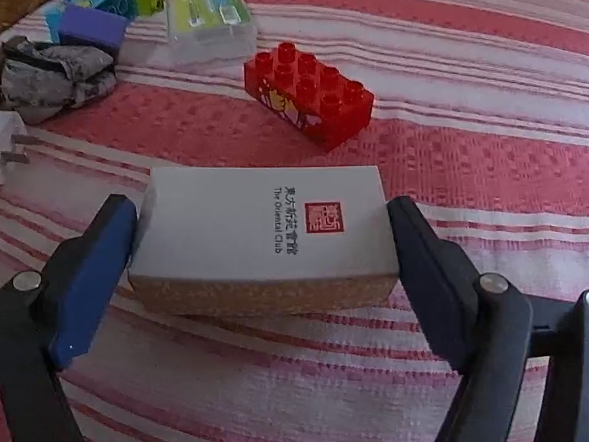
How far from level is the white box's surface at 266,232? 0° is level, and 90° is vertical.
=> 3 deg
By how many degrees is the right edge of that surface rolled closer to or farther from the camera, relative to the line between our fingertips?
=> 0 deg
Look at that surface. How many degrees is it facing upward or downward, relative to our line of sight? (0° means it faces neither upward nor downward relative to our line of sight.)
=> up by 30 deg
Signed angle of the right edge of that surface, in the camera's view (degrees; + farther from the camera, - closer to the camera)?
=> 2
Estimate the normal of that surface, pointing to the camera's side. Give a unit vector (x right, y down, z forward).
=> x=0.08, y=-0.53, z=-0.85
